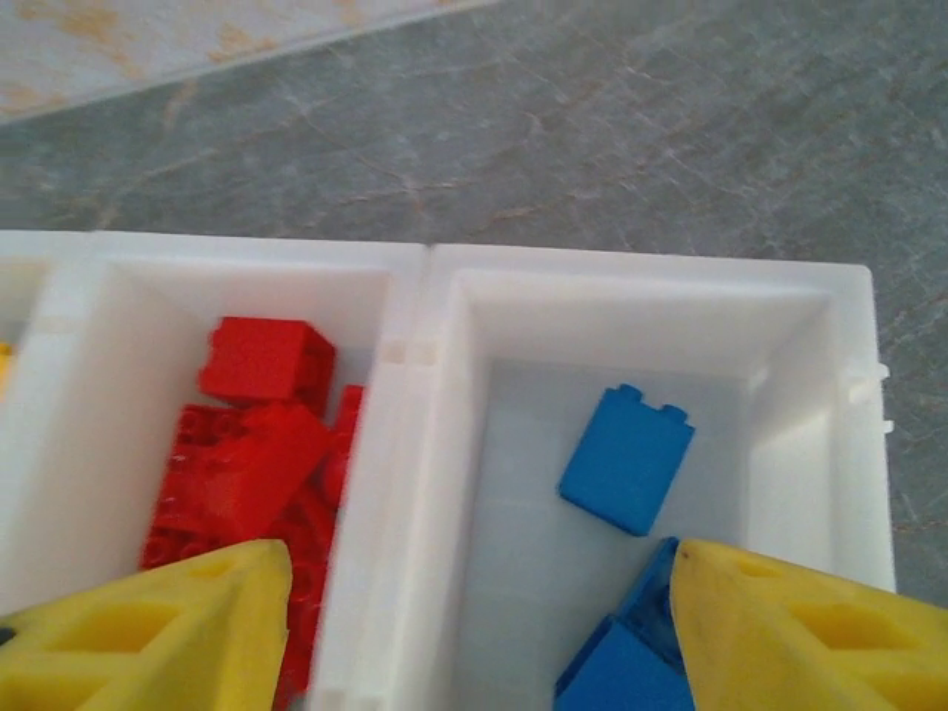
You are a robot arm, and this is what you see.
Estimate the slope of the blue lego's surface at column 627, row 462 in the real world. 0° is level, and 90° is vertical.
2°
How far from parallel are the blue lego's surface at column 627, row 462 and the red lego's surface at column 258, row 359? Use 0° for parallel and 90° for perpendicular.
3°
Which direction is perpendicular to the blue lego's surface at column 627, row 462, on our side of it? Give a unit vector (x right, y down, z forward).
(-0.19, -0.31, -0.93)
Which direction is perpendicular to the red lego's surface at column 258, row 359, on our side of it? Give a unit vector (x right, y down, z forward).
(-0.14, -0.33, -0.93)
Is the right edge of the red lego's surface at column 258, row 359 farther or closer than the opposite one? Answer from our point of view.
closer
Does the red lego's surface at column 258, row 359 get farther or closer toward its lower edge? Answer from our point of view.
closer
